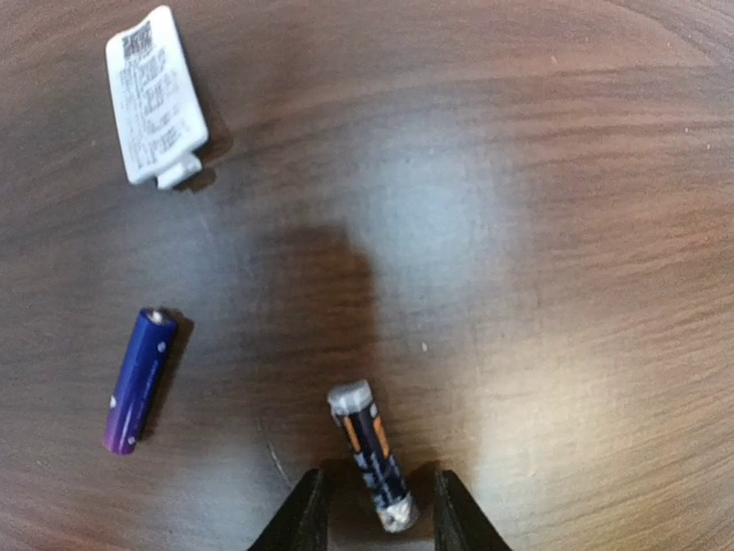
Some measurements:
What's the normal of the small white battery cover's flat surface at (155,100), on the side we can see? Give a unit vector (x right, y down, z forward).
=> x=-0.04, y=-0.08, z=-1.00
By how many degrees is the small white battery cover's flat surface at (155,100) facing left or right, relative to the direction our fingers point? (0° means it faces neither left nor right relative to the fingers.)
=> 1 degree left
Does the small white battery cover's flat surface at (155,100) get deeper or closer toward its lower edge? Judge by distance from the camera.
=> Closer
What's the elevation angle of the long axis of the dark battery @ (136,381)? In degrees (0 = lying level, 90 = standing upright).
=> 0 degrees
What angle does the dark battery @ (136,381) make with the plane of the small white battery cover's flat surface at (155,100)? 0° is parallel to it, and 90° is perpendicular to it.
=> 4 degrees
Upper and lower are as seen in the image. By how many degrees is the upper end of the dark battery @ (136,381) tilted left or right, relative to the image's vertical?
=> 18 degrees right
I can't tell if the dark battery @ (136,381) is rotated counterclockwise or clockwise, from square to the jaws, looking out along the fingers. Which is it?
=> Clockwise
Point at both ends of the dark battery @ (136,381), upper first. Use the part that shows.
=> (162,311) and (115,453)
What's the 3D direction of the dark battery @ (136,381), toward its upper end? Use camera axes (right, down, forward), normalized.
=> x=0.47, y=-0.88, z=-0.03
